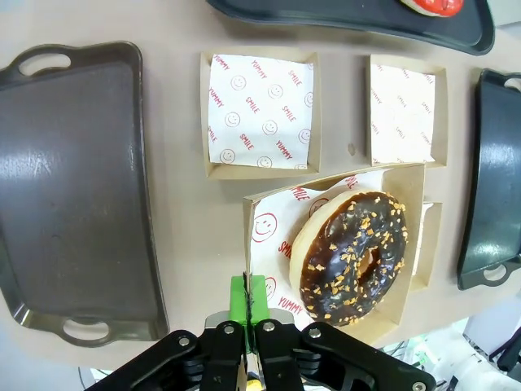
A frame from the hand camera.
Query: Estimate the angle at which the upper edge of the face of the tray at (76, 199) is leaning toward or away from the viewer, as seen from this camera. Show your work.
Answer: Normal (right, down, forward): (0.14, 0.23, -0.96)
Result: 16 degrees toward
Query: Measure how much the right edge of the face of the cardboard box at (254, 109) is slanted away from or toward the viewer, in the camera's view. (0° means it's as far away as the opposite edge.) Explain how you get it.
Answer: Normal (right, down, forward): (0.13, 0.20, -0.97)
Result: 7 degrees away
